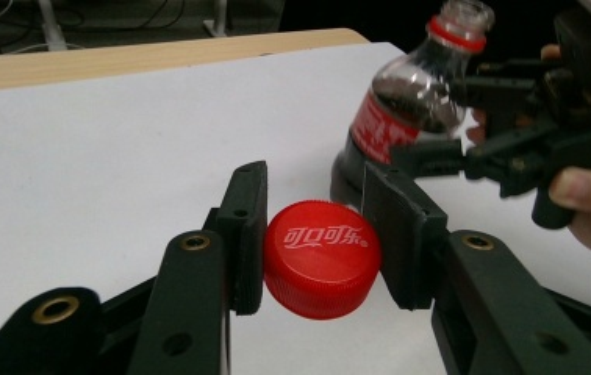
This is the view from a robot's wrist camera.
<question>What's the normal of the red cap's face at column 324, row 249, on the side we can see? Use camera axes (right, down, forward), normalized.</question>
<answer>(0.12, -0.71, -0.69)</answer>
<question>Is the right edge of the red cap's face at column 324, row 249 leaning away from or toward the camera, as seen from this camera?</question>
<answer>away</answer>
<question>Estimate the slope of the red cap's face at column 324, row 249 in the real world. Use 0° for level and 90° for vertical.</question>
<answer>8 degrees</answer>
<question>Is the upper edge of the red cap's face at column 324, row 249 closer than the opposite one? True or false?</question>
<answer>false</answer>
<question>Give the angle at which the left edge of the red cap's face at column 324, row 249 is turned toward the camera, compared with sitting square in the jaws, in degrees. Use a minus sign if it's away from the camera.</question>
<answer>7</answer>
